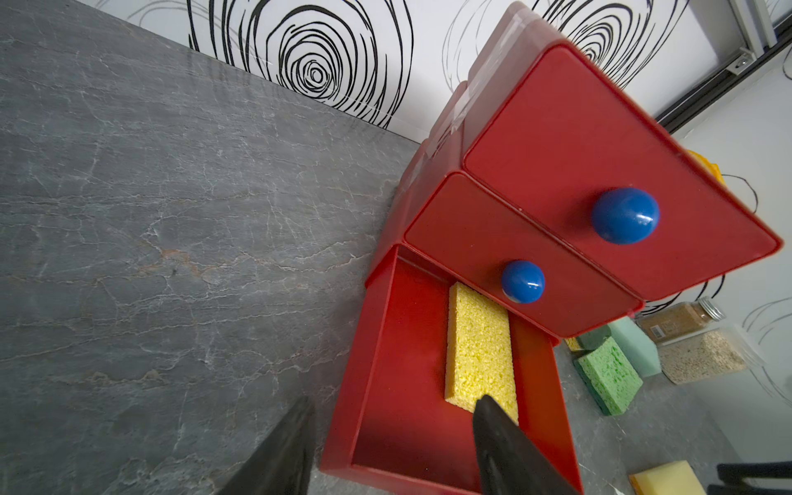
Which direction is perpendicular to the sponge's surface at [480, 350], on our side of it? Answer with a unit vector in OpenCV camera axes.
x=0.47, y=-0.54, z=-0.70
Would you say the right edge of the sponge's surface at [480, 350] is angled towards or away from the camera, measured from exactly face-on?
Away.
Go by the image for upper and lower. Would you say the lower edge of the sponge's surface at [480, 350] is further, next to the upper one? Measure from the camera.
No.
